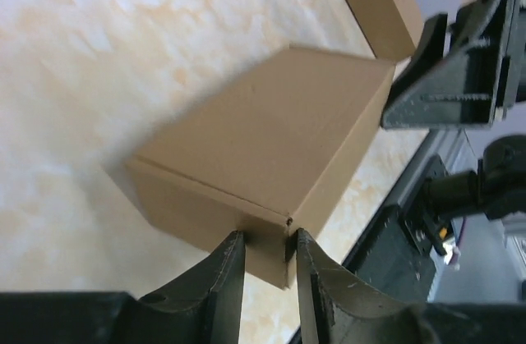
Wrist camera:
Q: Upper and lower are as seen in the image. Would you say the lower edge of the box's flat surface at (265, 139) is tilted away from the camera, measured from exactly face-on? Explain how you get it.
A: Normal (right, down, forward): [-0.02, -0.78, -0.63]
Result: no
